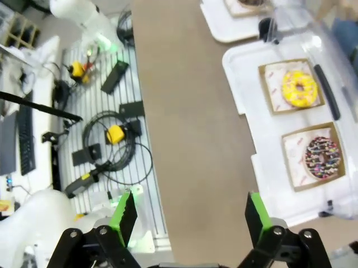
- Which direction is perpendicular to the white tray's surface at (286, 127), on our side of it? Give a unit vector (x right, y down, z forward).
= (-0.30, -0.19, -0.94)
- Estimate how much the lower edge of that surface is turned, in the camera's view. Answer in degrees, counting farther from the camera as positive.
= -13
